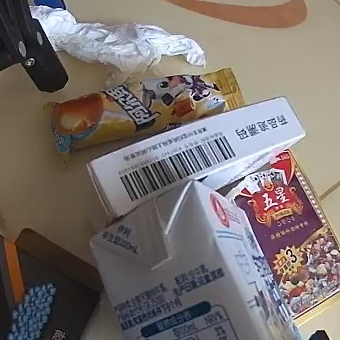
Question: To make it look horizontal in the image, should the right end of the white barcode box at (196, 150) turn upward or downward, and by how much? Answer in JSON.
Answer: {"turn": "down", "degrees": 20}

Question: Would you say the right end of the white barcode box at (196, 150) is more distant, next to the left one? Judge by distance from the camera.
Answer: yes

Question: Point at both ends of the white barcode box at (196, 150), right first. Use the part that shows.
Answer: (300, 117) and (95, 190)

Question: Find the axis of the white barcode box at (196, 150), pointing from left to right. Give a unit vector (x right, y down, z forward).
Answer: x=0.86, y=-0.33, z=0.39

